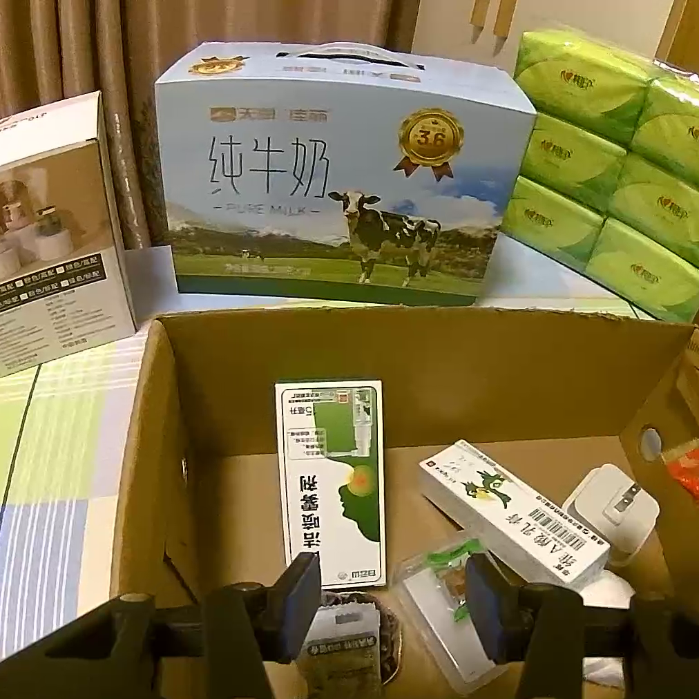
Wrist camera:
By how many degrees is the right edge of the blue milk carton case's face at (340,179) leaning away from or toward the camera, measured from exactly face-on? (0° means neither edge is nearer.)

toward by 3°

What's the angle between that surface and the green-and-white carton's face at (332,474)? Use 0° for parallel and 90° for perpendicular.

45°

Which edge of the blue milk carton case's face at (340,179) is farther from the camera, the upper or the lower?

lower

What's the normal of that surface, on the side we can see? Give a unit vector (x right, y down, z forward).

x=-0.02, y=0.70, z=-0.72

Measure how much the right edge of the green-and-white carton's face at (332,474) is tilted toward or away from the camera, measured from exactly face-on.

away by 6°

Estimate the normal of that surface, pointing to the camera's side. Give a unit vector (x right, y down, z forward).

x=0.14, y=0.00, z=-0.99

